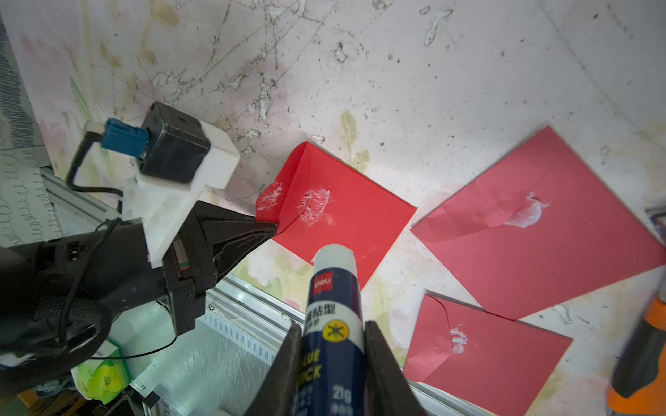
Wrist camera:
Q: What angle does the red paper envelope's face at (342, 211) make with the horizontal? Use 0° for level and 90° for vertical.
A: 3°
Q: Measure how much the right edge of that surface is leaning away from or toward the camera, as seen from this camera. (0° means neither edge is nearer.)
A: 18° toward the camera
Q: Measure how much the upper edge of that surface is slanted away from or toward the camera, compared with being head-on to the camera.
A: 23° toward the camera
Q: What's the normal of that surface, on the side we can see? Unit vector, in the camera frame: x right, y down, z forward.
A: [-0.32, 0.36, -0.88]
